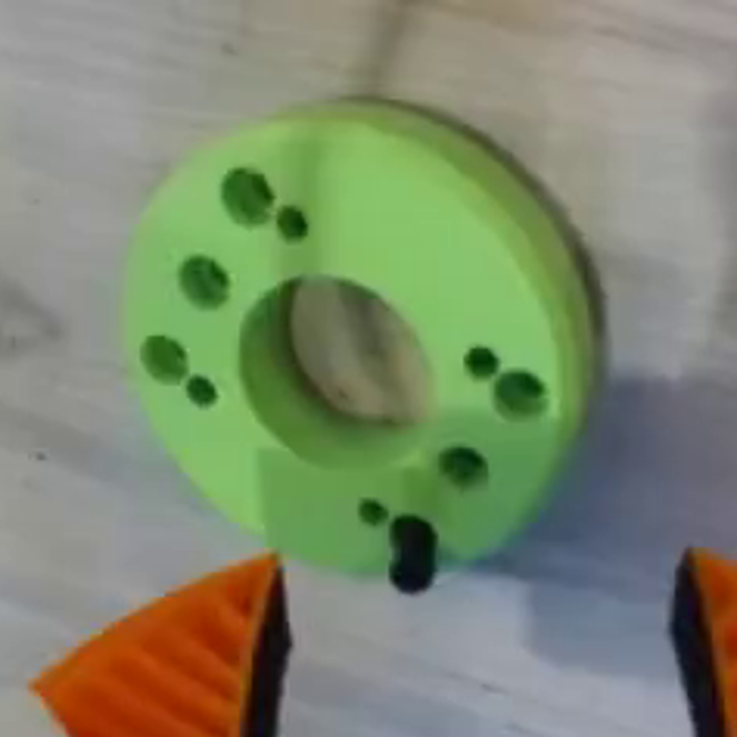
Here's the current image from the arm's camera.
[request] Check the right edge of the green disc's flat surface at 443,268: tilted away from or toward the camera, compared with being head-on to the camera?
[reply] toward
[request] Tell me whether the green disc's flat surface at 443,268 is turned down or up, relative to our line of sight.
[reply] down
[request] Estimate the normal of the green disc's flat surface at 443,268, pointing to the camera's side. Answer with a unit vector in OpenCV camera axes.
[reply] (-0.34, 0.37, -0.86)
